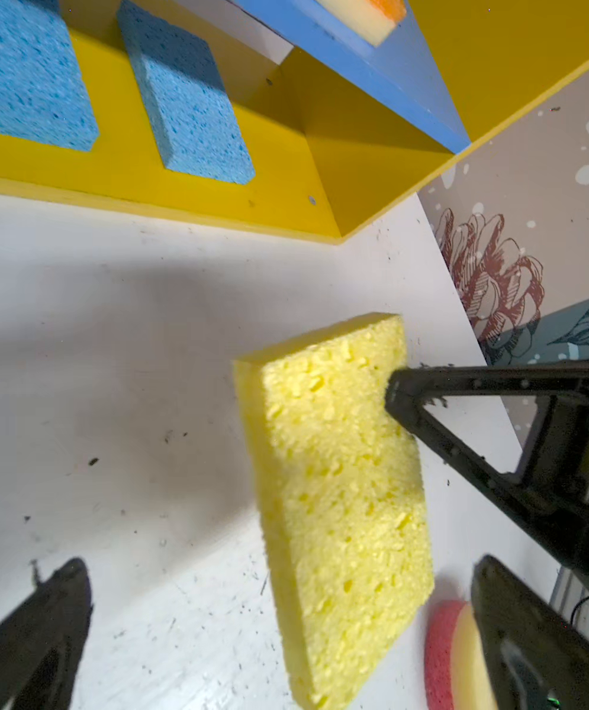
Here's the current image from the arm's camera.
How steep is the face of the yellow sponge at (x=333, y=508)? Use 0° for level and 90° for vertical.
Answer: 22 degrees
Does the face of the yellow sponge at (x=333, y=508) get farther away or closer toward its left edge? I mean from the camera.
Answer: closer
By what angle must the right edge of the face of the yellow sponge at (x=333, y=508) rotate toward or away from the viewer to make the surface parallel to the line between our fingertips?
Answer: turn it 36 degrees toward the viewer
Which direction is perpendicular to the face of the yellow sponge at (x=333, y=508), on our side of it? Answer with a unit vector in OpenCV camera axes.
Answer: (0.62, 0.00, -0.78)
